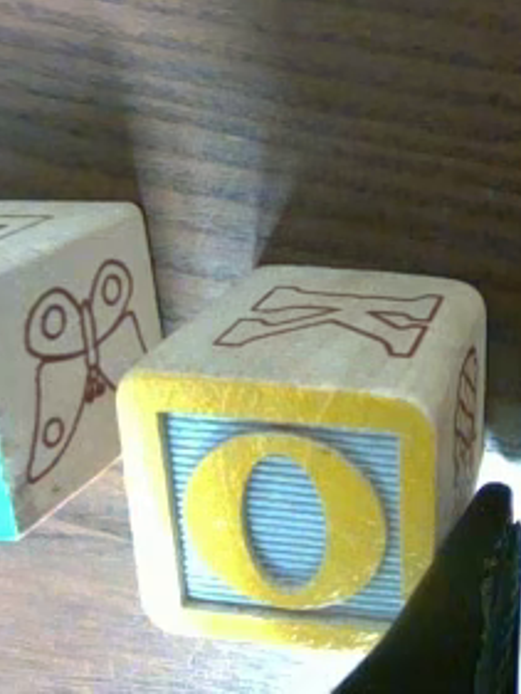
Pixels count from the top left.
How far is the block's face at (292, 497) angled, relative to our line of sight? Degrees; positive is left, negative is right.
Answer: 24
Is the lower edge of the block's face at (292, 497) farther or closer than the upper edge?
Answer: farther
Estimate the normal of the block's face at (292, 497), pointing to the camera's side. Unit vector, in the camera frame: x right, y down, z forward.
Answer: x=-0.39, y=0.39, z=-0.84
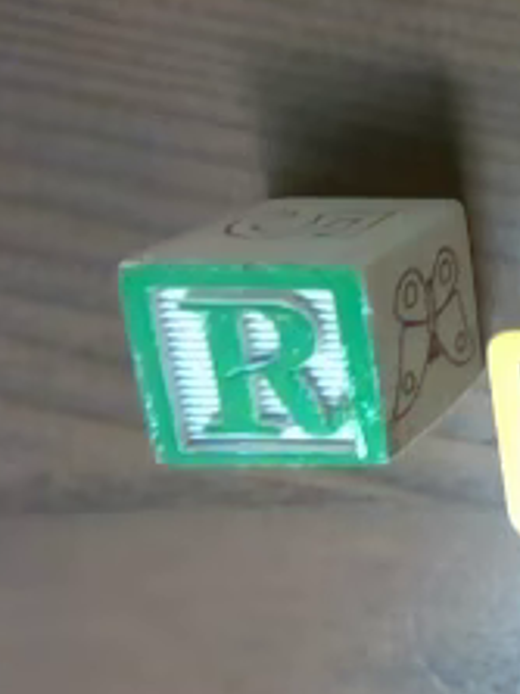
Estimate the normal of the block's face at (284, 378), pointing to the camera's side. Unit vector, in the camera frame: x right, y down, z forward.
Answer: x=-0.49, y=0.37, z=-0.79
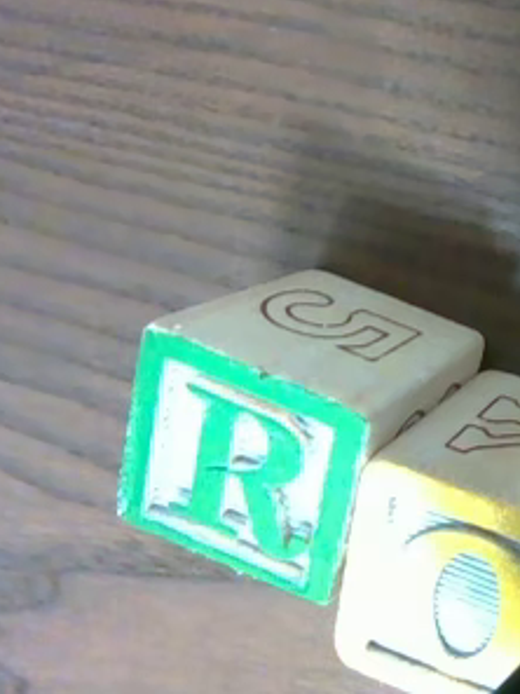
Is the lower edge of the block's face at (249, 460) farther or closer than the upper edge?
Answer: farther
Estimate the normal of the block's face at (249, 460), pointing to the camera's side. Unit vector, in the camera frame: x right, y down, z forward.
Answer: x=-0.62, y=0.28, z=-0.73
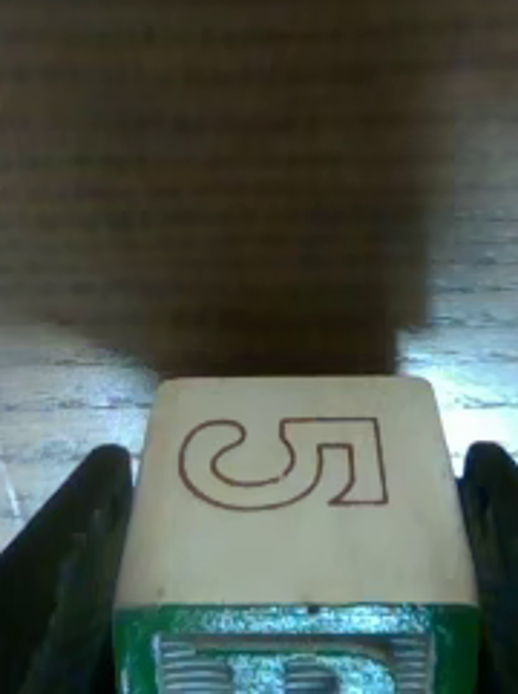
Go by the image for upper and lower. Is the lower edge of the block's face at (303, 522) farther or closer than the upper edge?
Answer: closer
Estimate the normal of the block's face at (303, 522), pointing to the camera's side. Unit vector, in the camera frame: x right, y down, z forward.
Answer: x=-0.09, y=-0.82, z=-0.57
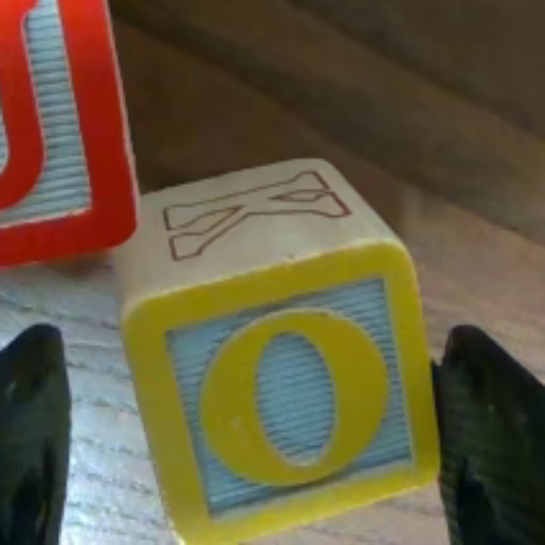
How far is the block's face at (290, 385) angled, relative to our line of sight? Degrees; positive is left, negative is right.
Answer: -13
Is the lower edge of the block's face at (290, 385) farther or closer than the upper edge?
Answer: farther
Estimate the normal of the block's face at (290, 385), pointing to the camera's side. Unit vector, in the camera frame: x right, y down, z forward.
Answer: x=0.18, y=0.36, z=-0.92
